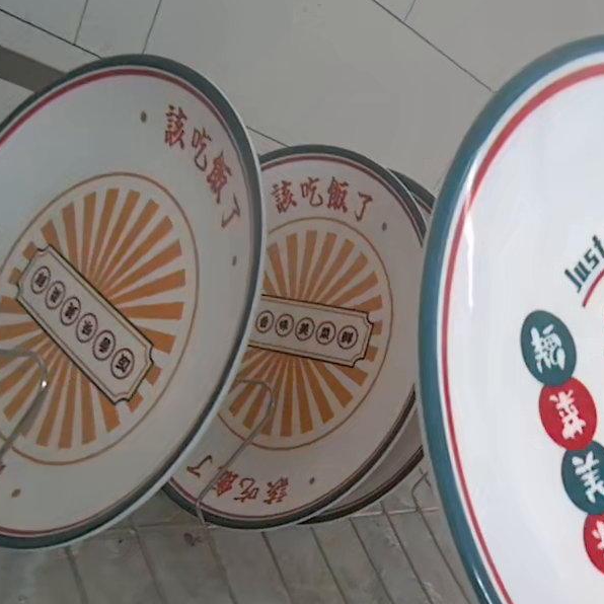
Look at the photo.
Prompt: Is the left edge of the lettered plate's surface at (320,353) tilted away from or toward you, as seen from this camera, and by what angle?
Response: 35° away.

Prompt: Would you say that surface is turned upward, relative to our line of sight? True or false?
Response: True.

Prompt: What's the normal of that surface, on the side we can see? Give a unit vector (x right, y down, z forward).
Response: x=-0.56, y=-0.39, z=-0.73

